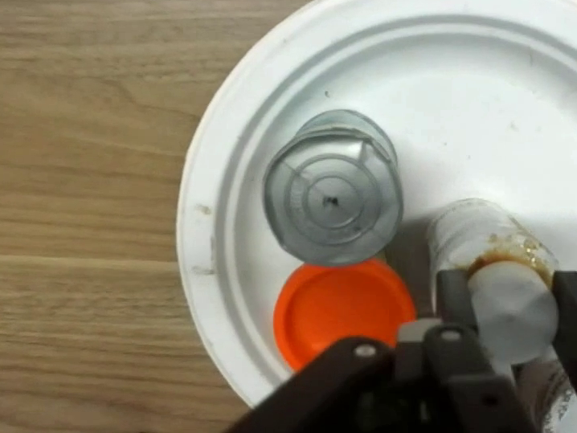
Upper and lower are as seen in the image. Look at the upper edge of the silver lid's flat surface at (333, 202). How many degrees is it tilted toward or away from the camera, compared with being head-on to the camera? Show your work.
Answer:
Normal (right, down, forward): x=-0.12, y=0.24, z=-0.96
Result: 13° toward.
